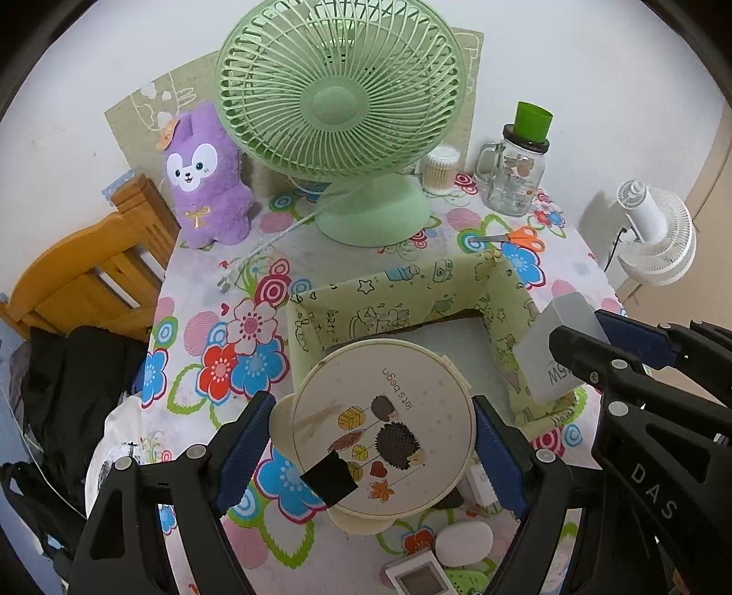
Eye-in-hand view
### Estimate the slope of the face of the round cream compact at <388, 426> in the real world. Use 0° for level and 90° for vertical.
12°

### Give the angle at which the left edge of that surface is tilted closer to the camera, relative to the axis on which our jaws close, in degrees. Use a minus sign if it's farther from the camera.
-4

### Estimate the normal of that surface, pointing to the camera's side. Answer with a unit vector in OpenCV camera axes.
(-0.07, -0.37, -0.93)

